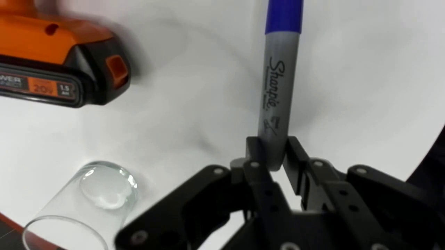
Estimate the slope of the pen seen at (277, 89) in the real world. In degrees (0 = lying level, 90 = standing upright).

13 degrees

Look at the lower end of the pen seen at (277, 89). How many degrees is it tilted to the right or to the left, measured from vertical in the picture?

To the left by 6 degrees

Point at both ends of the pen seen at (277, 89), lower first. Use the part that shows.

(269, 170) and (286, 0)

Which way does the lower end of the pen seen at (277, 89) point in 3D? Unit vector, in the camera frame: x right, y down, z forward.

(-0.04, 0.96, 0.26)

